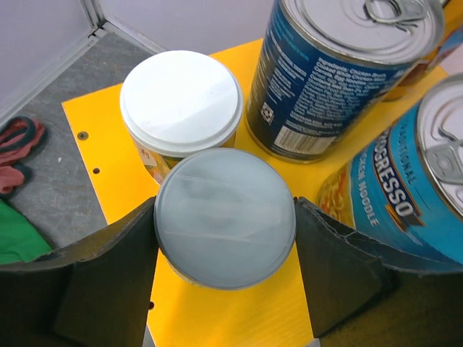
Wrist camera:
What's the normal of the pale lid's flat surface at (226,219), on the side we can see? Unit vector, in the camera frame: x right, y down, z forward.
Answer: x=0.12, y=-0.35, z=-0.93
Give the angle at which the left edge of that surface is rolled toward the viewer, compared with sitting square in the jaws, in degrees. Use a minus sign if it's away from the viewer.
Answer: 7
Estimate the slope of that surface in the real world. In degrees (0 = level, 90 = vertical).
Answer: 2°
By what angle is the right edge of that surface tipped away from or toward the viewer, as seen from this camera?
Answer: Away by 6°
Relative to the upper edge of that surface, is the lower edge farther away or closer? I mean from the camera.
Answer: Closer
